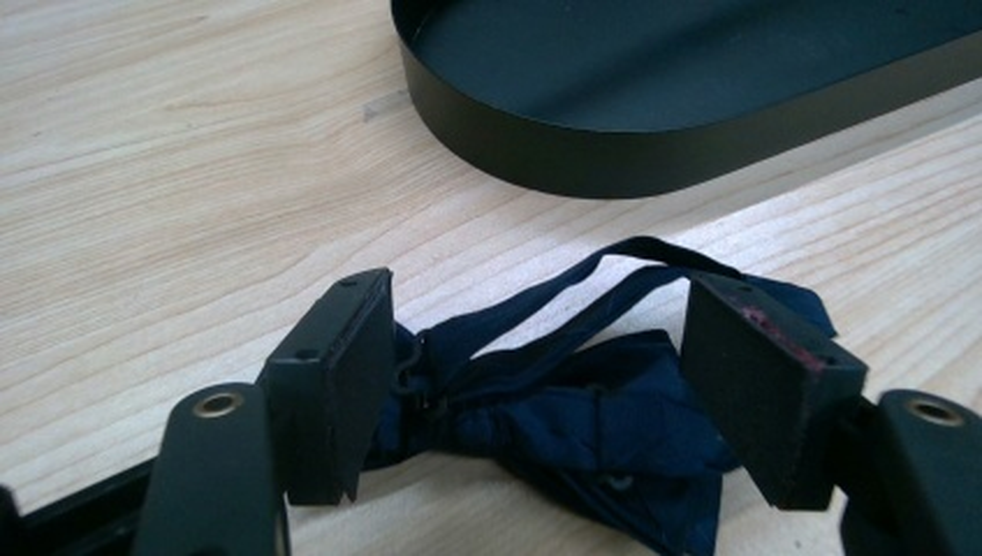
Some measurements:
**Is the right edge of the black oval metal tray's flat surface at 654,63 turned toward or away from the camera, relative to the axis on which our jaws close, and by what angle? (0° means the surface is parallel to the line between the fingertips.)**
Toward the camera by 2 degrees

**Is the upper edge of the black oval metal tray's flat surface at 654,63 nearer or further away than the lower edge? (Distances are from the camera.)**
Further away

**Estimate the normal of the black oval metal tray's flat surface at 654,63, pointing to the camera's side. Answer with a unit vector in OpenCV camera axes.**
x=-0.04, y=-0.51, z=-0.86

